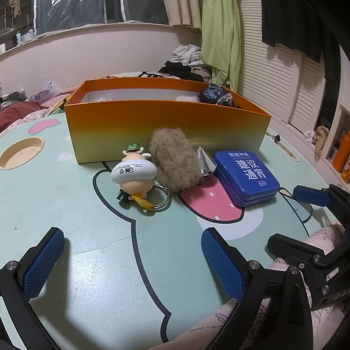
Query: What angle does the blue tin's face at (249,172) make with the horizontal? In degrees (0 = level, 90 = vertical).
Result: 2°
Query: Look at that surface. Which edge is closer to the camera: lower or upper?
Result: the lower edge
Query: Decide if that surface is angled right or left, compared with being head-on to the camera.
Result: right
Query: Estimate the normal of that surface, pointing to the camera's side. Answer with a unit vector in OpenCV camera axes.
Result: (0.11, -0.73, -0.67)
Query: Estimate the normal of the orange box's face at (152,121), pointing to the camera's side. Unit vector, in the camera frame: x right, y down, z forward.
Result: (0.23, 0.74, -0.64)
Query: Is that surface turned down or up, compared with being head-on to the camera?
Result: down
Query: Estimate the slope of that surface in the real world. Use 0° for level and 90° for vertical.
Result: 85°
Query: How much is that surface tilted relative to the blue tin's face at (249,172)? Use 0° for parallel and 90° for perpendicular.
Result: 85°
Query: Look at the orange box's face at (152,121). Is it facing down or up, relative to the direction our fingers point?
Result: down
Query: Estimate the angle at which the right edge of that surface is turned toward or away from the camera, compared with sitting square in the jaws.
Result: 3° away from the camera
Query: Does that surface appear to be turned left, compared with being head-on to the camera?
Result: no
